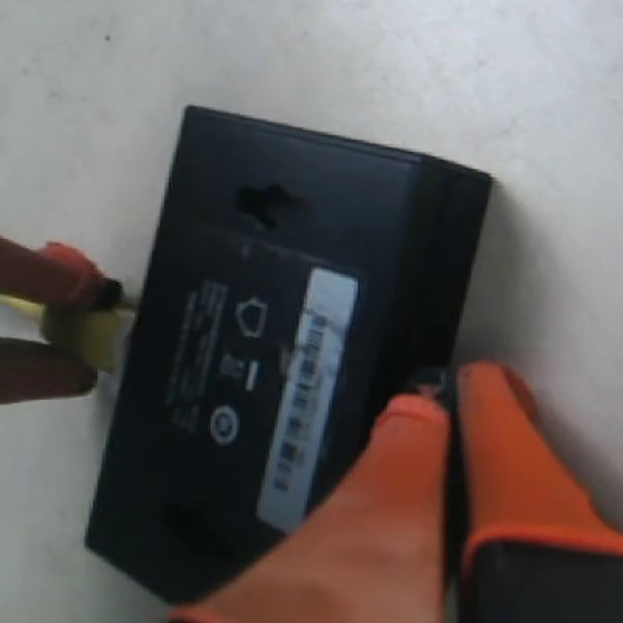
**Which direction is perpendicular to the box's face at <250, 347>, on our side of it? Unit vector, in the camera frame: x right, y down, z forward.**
(-0.64, 0.02, -0.77)

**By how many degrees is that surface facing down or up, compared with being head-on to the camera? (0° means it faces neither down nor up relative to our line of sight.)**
5° down

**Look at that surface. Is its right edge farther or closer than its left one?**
closer

